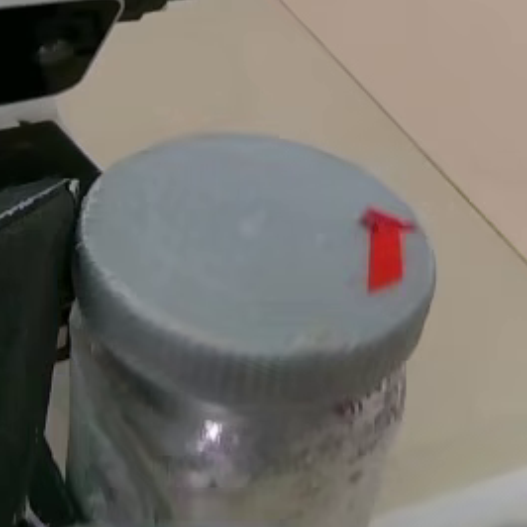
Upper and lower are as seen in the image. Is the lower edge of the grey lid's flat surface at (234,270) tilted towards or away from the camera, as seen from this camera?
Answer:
Towards
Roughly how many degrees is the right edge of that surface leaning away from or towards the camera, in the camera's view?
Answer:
Away by 4 deg
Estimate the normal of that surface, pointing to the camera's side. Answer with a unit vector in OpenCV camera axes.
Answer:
x=0.07, y=-0.72, z=-0.69
